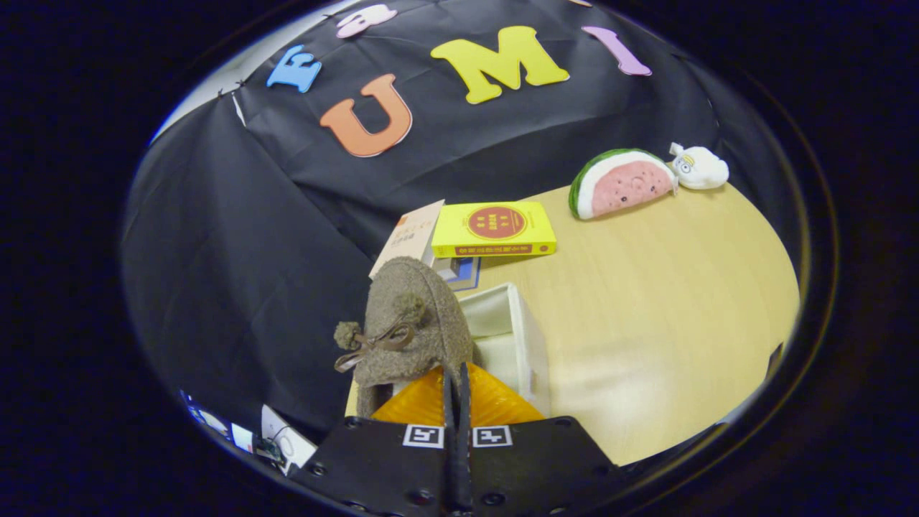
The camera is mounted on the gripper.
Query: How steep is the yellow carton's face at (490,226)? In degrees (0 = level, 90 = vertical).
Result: 20°
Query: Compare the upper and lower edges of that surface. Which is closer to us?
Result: The lower edge
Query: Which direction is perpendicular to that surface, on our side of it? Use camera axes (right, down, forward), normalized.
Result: [-0.13, -0.66, -0.74]
